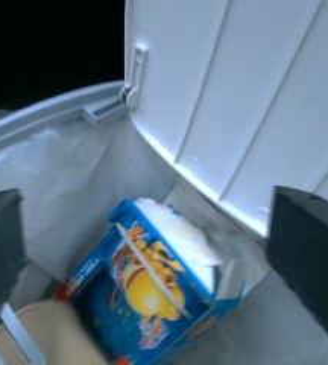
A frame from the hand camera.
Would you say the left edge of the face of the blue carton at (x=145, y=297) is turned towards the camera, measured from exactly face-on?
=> No
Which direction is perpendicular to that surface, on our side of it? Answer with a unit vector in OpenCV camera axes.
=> (-0.48, -0.04, -0.87)
